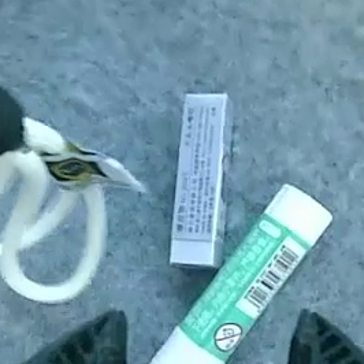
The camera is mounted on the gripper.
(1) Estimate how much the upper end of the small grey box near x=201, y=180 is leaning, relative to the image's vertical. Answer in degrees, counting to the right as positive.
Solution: 4
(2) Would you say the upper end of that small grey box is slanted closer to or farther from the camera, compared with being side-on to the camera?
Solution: farther
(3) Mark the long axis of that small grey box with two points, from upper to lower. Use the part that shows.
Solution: x=207, y=92 and x=195, y=267
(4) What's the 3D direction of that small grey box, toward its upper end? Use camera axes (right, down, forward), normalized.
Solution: [0.07, -0.97, 0.21]
